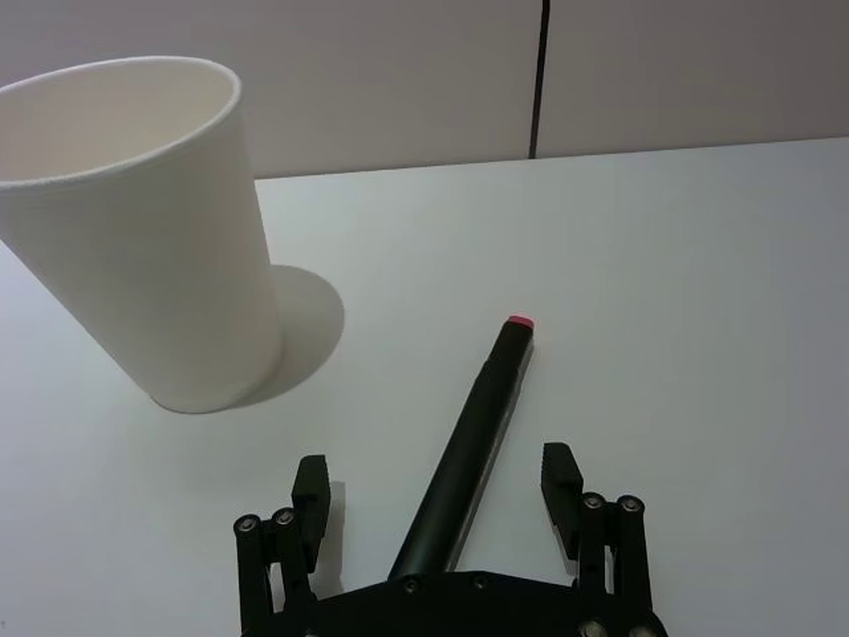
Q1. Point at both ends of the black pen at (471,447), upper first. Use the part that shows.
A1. (523,317) and (415,591)

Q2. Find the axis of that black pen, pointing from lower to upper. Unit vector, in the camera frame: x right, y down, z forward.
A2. (0.38, -0.66, 0.65)

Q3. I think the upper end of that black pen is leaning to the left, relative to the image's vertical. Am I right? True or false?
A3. False

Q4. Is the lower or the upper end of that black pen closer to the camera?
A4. The lower end

